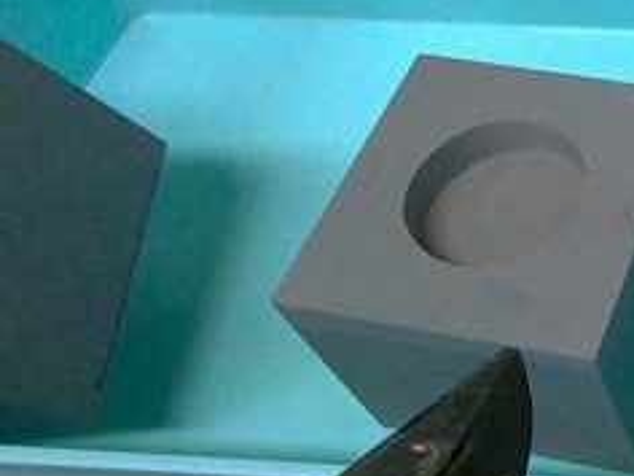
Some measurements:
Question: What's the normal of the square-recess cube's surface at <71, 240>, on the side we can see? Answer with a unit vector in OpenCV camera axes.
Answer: (0.87, -0.11, -0.48)

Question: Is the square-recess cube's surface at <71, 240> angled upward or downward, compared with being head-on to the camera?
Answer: up

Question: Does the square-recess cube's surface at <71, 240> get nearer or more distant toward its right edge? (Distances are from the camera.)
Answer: more distant

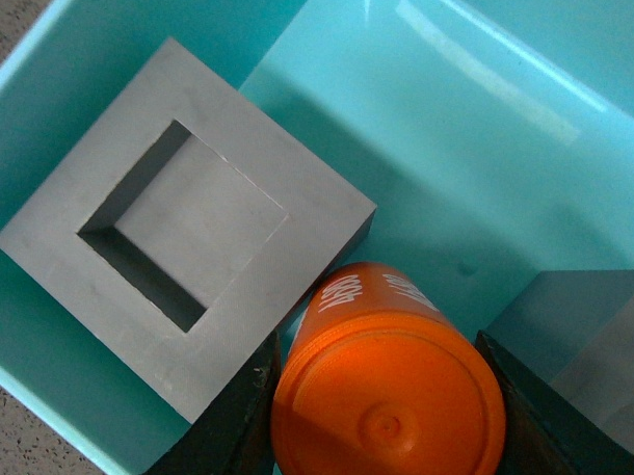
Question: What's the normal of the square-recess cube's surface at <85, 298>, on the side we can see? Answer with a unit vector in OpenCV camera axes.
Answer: (-0.11, -0.10, -0.99)

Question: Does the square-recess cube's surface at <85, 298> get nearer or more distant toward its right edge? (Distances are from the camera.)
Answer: nearer

